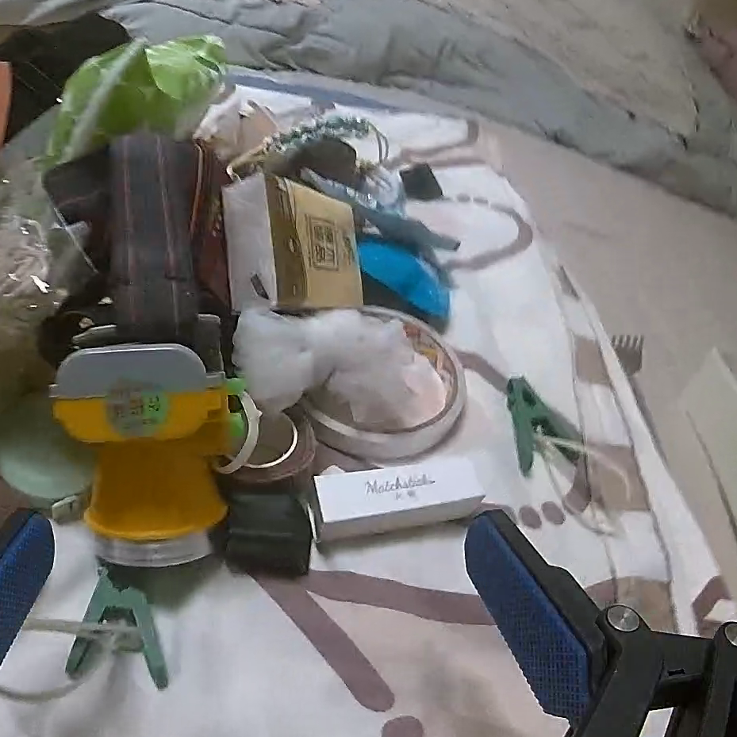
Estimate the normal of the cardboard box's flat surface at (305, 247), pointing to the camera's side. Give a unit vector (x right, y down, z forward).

x=0.83, y=-0.03, z=-0.55

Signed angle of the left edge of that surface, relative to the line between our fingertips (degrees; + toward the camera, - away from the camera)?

44

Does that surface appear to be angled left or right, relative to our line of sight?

Right

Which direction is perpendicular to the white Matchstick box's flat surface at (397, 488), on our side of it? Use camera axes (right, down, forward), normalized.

x=0.22, y=-0.66, z=-0.72

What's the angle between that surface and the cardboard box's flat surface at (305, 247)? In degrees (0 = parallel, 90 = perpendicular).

53 degrees

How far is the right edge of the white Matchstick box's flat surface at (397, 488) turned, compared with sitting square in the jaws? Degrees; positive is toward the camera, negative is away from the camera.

-3

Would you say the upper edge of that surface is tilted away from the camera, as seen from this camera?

Yep

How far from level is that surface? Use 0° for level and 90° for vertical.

3 degrees

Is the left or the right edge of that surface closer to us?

Left

